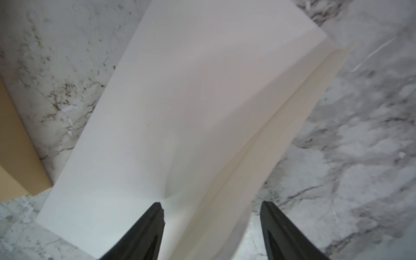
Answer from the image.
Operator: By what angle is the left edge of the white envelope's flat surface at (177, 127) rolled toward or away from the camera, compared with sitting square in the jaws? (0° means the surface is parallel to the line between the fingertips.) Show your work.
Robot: Normal (right, down, forward): x=-0.02, y=0.17, z=-0.98
Line between the fingertips: x=1.00, y=0.01, z=-0.01
Result: Away by 1°
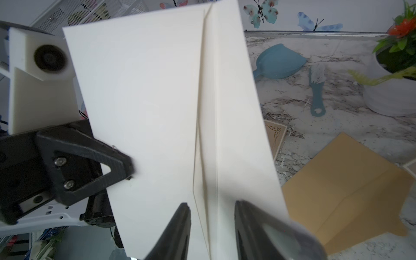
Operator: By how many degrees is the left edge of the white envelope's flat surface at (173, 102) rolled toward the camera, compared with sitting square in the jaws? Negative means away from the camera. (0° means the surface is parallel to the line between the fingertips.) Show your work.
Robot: Normal (right, down, forward): x=-0.31, y=0.33, z=-0.89
Line between the fingertips: x=1.00, y=0.01, z=-0.01
Result: -17
